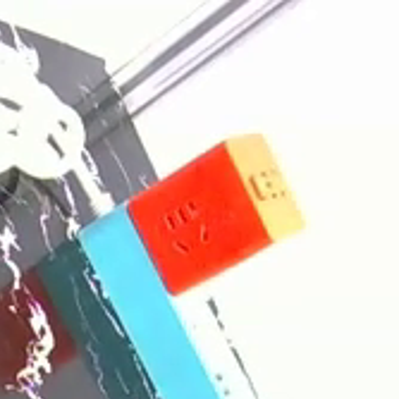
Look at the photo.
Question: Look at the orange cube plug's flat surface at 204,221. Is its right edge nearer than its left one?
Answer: yes

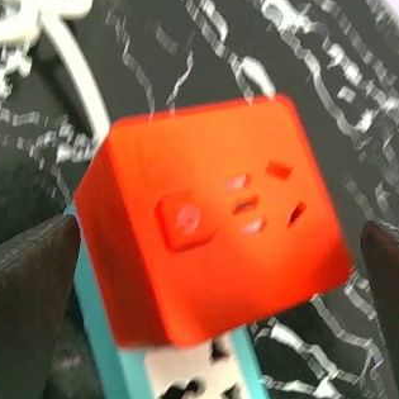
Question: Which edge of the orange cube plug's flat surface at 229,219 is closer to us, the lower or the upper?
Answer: lower

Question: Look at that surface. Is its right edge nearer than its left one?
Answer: no

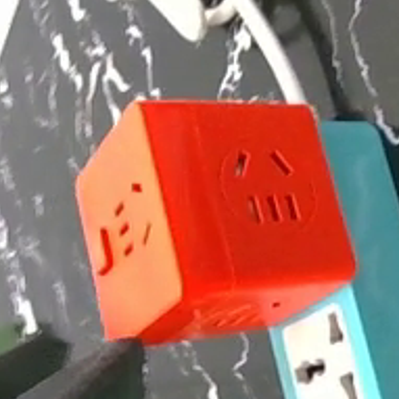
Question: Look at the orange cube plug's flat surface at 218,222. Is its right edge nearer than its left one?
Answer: no

